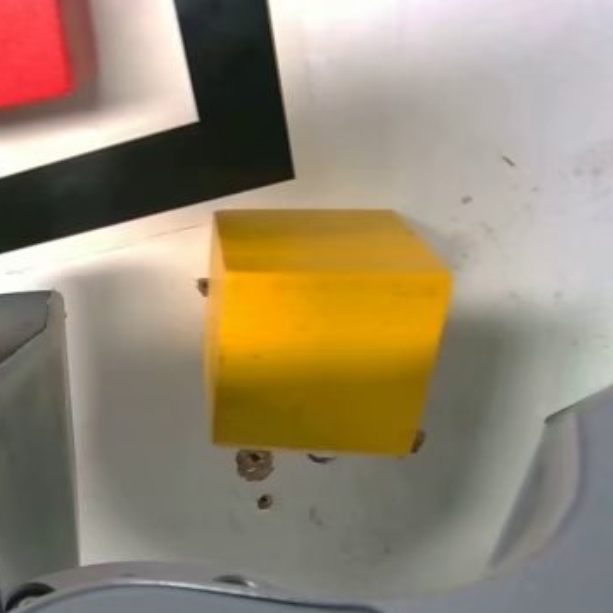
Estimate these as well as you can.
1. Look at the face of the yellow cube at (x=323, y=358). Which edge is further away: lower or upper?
lower
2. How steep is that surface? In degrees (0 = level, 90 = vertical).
2°
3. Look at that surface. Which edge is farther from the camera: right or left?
right
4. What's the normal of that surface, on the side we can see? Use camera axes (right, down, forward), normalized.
[0.16, 0.38, -0.91]
